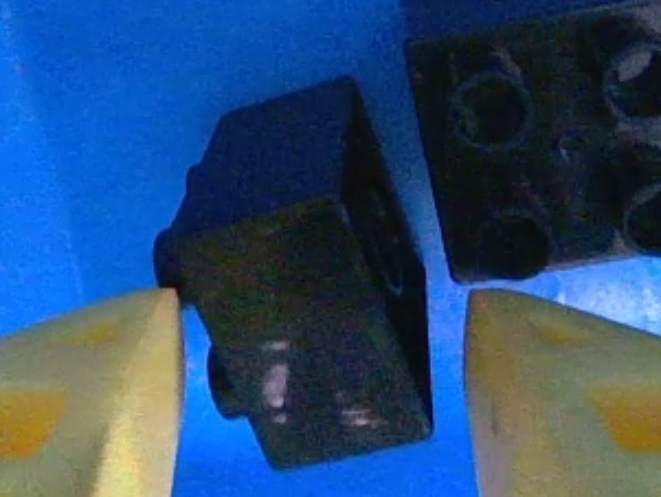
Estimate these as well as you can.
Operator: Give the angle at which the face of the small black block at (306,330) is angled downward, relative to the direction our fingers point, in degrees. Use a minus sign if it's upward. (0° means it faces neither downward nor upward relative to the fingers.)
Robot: -6
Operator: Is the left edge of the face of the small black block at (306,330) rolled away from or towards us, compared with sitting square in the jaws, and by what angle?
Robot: 4 degrees away.
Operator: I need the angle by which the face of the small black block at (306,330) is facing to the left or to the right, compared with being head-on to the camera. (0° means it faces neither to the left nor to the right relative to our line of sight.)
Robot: 6 degrees left.
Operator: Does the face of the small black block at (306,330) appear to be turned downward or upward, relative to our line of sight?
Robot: Down.
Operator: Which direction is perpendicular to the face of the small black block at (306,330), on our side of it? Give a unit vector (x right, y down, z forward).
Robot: x=-0.05, y=0.58, z=-0.81
